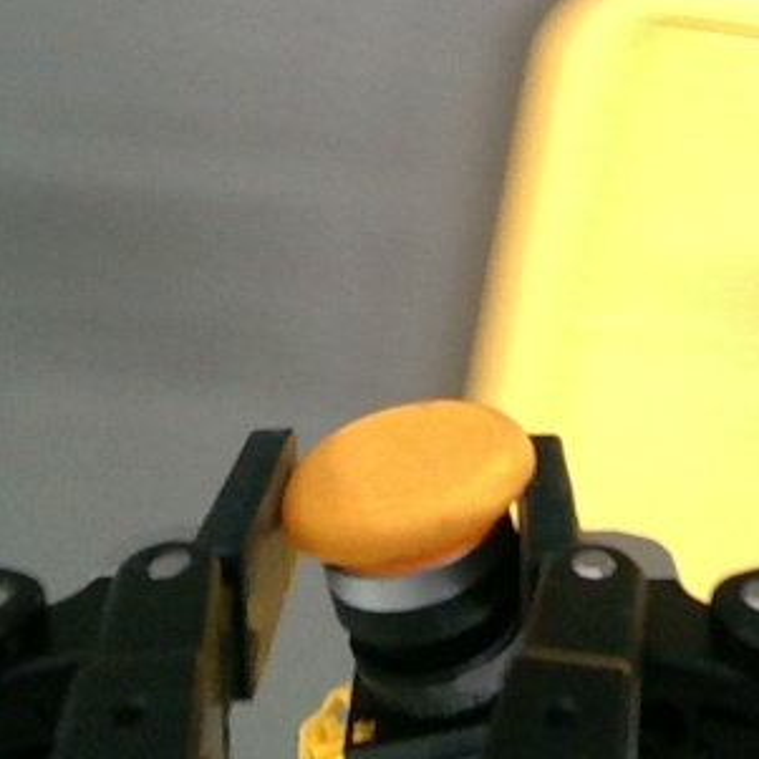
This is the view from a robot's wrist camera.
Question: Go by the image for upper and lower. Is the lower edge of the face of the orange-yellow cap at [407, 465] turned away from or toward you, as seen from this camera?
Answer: Toward me

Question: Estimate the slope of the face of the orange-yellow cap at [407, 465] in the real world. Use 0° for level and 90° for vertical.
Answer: 88 degrees

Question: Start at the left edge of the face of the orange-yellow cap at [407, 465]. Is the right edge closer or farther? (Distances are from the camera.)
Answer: Closer

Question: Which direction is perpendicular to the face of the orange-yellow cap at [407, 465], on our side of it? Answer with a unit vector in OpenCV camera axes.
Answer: (-0.17, -0.85, -0.49)

